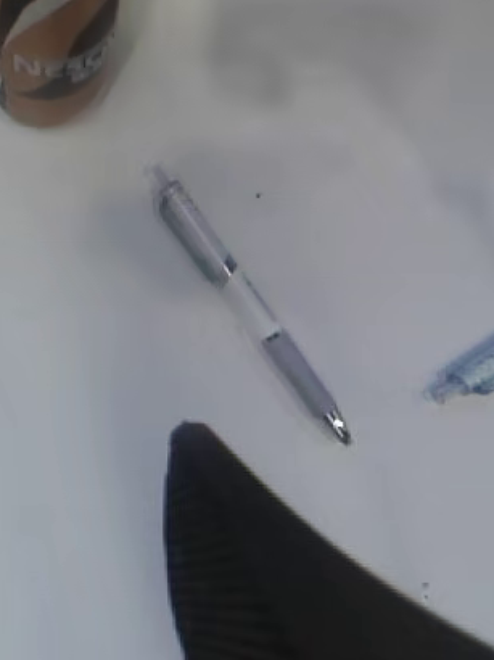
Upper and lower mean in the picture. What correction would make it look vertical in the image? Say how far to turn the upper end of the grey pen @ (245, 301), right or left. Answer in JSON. {"turn": "right", "degrees": 36}
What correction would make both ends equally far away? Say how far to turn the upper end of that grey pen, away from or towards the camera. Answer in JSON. {"turn": "towards", "degrees": 2}
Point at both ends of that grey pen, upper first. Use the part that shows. (150, 170) and (349, 443)
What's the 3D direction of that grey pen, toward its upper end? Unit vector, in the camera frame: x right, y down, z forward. [-0.57, -0.82, 0.01]
